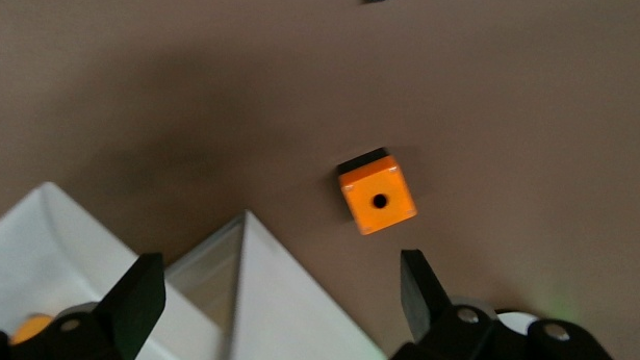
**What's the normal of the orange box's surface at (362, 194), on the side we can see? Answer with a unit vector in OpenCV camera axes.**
x=0.08, y=0.44, z=-0.90

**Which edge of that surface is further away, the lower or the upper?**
The lower edge.

